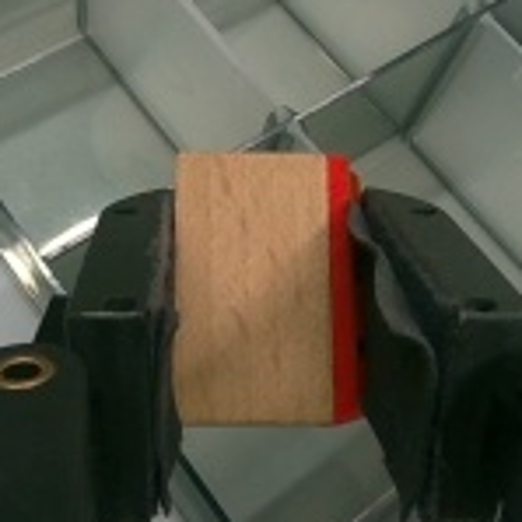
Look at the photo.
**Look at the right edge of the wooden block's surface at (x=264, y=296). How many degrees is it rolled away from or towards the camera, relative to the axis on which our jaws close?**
0°

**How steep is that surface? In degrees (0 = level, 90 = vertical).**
14°

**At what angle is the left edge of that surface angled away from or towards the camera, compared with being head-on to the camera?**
towards by 4°

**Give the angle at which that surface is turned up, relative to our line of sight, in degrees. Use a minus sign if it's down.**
11

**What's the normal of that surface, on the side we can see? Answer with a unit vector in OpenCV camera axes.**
x=0.07, y=-0.24, z=-0.97

